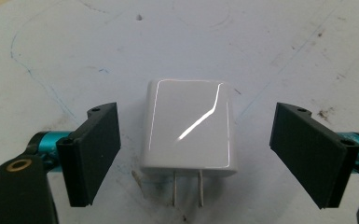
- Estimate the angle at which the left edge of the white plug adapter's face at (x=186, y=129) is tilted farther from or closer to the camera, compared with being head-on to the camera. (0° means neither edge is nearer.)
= Closer by 4 deg
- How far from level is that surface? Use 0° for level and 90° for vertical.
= 1 deg
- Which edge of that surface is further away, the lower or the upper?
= Upper
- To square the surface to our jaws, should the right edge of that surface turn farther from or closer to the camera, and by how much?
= Turn it closer to the camera by 1 deg
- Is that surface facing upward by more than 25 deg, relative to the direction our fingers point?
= Yes
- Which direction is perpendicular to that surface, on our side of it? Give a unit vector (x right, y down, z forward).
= [0.03, -0.42, -0.90]
